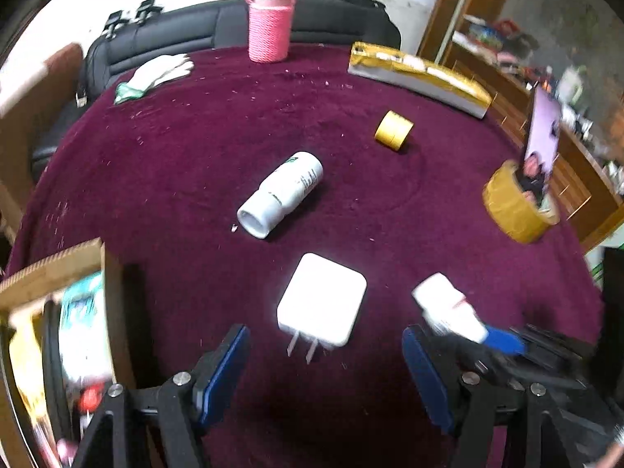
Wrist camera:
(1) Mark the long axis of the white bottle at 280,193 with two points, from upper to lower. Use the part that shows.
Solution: 315,157 and 246,230
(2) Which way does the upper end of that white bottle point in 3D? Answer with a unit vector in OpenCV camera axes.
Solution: [0.55, -0.72, 0.43]
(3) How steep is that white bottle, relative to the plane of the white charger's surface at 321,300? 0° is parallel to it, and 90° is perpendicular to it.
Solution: 6 degrees
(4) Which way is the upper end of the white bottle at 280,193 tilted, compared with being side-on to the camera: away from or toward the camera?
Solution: Away
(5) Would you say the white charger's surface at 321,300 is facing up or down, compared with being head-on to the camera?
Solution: Up
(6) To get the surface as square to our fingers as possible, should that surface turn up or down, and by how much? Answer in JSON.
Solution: {"turn": "down", "degrees": 44}
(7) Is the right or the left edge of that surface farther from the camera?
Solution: The right edge
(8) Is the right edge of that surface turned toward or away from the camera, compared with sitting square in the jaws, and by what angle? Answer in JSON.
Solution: {"direction": "away", "degrees": 8}
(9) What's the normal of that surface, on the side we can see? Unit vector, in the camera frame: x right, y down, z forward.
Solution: [0.11, -0.55, -0.83]
